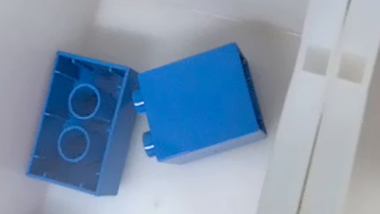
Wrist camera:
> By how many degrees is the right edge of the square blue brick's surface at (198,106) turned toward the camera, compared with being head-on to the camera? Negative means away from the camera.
13
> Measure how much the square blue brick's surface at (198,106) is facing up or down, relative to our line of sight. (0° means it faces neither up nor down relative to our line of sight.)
8° up
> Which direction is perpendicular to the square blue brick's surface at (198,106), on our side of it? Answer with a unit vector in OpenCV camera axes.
x=-0.23, y=-0.13, z=-0.96
